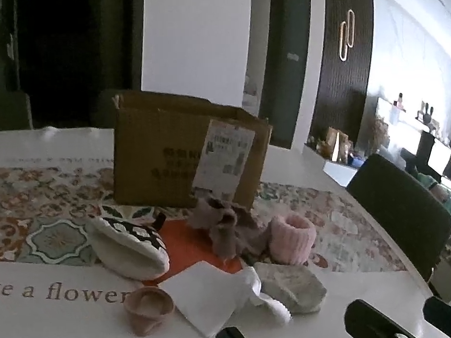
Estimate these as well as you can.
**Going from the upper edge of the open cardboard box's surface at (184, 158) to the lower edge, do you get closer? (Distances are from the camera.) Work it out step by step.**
Normal (right, down, forward): x=0.30, y=0.40, z=-0.87
Result: No.

